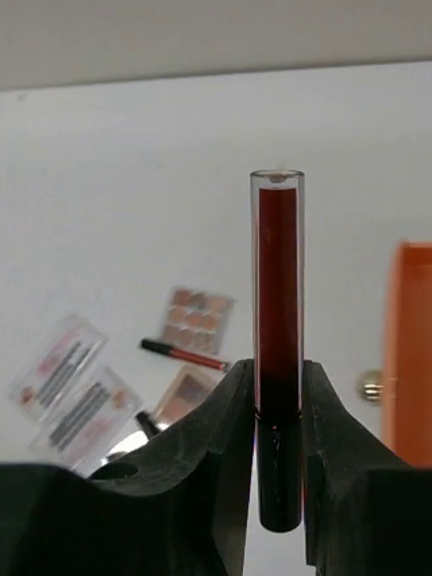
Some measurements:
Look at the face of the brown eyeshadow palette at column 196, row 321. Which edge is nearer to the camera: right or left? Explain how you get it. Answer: Normal (right, down, forward): [-0.35, -0.37, -0.86]
Result: The right edge.
